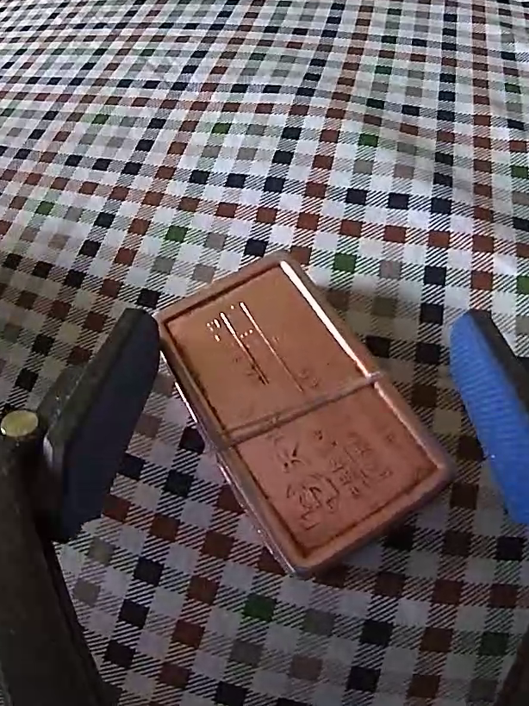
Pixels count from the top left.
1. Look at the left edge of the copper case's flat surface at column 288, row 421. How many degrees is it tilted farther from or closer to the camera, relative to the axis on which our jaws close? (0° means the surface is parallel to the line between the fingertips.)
4° farther from the camera
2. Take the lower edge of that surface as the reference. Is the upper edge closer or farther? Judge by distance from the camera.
Farther
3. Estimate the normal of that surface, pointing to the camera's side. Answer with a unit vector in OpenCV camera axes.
(-0.12, -0.40, -0.91)
